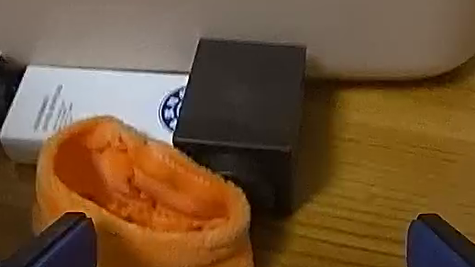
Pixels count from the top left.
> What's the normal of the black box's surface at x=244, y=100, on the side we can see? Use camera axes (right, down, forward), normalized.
x=-0.06, y=-0.62, z=-0.78
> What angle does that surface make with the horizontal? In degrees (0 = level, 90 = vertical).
1°.
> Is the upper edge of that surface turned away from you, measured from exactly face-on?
Yes.
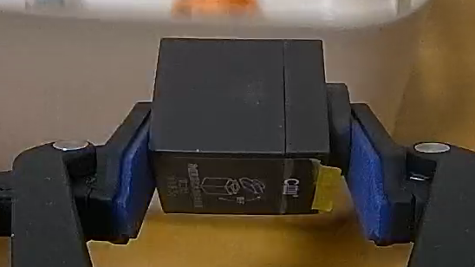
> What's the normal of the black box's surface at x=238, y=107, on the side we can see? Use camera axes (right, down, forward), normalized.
x=-0.04, y=-0.60, z=-0.80
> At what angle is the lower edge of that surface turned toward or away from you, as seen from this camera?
39° toward me.
